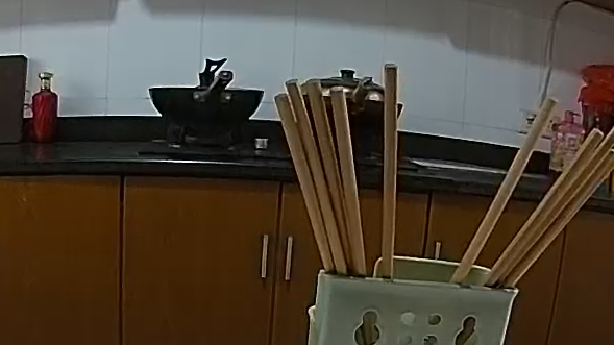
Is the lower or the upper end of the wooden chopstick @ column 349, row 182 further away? Lower.
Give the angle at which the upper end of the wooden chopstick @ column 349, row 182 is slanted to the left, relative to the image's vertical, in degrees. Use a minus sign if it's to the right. 7
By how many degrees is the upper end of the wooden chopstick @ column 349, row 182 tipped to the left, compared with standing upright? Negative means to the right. 12
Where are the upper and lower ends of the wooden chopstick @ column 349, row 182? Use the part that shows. column 336, row 88 and column 360, row 276
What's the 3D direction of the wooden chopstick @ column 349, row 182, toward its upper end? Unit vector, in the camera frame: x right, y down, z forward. [-0.14, -0.87, -0.47]
